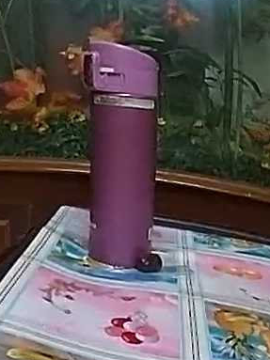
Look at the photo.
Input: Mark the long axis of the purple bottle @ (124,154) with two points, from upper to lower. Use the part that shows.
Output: (122,43) and (121,267)
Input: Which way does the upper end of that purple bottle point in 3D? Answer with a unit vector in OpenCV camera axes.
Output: (0.07, -0.99, -0.15)
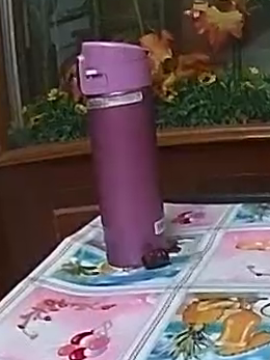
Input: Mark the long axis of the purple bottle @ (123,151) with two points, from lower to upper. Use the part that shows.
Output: (137,265) and (113,37)
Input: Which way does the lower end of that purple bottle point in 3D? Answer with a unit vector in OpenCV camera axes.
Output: (0.13, 0.96, 0.23)
